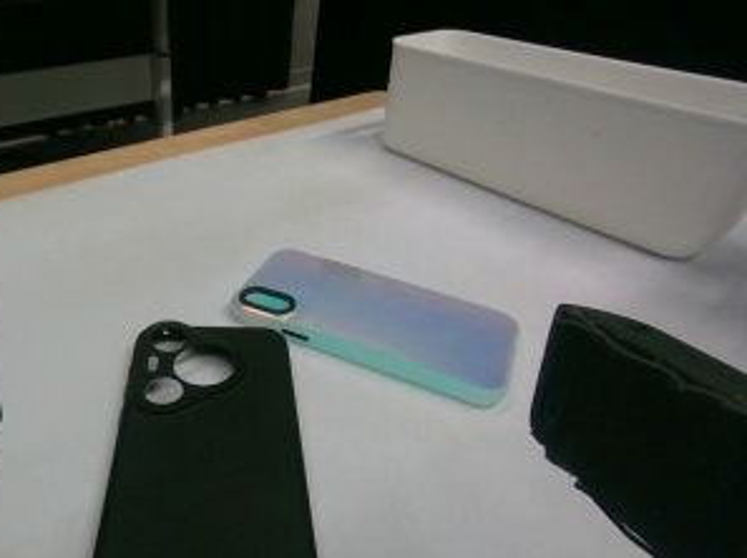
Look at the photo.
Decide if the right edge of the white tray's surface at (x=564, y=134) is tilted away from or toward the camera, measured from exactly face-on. toward the camera
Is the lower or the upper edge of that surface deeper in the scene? the lower edge
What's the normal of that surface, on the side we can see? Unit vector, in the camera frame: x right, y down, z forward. [-0.65, 0.36, -0.67]
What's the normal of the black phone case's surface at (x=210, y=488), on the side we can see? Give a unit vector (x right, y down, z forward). [0.17, -0.83, -0.53]
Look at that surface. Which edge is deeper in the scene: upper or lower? the upper edge
